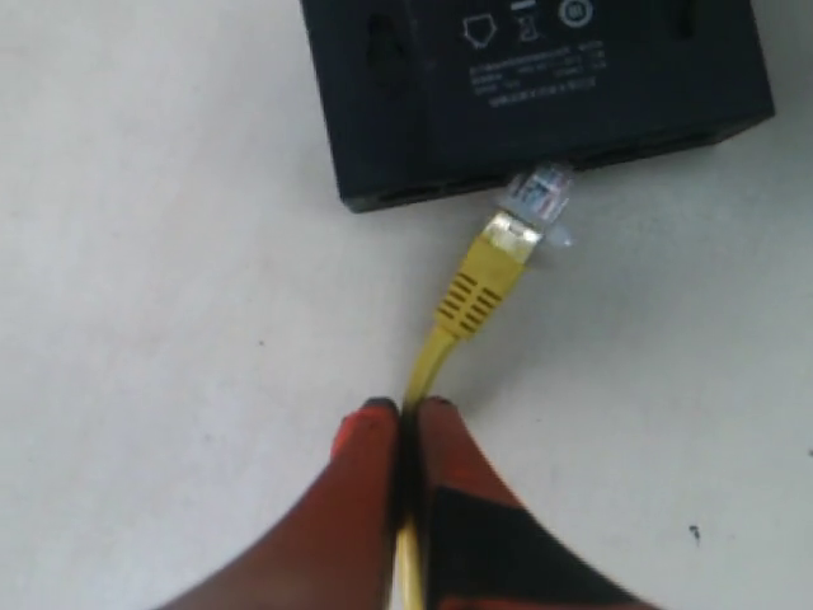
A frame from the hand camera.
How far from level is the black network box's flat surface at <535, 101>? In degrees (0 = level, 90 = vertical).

4 deg

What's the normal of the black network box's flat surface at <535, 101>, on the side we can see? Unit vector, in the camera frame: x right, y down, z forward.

[-0.04, 0.08, -1.00]

